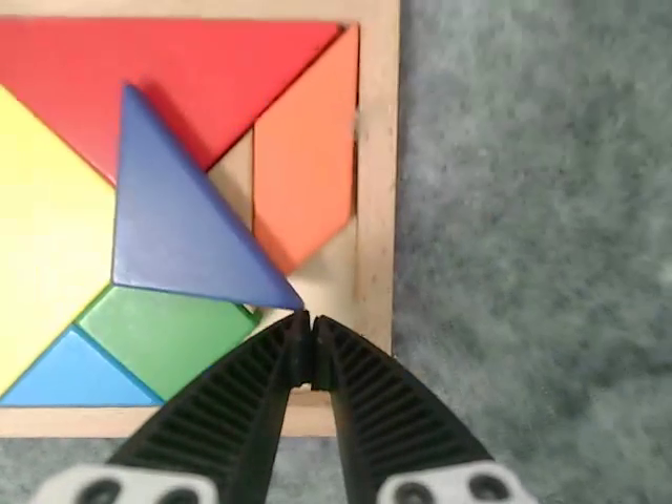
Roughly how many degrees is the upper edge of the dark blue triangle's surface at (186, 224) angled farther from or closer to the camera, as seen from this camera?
8° closer
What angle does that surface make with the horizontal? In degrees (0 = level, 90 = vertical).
1°
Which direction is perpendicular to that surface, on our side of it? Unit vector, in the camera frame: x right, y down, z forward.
x=0.01, y=0.18, z=-0.98
